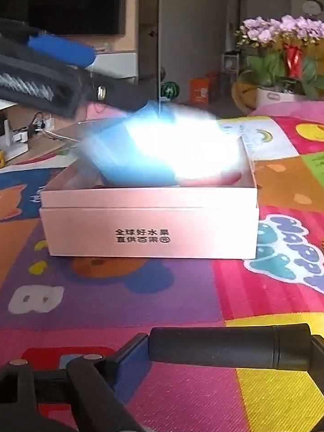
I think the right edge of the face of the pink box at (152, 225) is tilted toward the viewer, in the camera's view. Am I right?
yes
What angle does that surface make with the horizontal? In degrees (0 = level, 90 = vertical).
87 degrees
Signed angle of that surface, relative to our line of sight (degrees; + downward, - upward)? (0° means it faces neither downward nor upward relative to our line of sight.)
26
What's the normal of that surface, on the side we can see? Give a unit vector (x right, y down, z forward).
[-0.15, 0.41, -0.90]
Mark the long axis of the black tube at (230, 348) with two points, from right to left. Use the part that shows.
(311, 347) and (148, 346)
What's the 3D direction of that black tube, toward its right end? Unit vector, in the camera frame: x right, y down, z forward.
[0.96, -0.04, -0.28]
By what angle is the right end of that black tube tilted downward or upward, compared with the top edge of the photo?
0 degrees
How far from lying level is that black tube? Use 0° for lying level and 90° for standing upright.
6 degrees
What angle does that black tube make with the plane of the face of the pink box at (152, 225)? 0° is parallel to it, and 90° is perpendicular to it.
5 degrees
